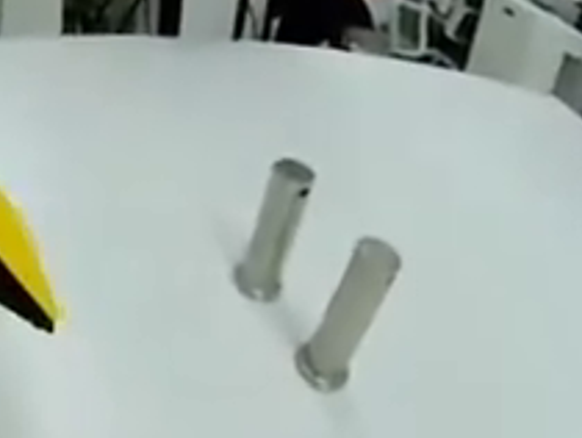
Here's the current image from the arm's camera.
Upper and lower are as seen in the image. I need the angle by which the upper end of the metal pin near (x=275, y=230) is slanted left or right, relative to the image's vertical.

17 degrees right

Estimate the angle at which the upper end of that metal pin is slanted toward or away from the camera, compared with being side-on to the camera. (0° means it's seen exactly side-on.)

31 degrees toward the camera

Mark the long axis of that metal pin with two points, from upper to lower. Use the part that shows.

(x=295, y=160) and (x=252, y=299)

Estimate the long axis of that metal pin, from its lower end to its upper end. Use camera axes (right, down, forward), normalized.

x=0.29, y=-0.82, z=-0.48

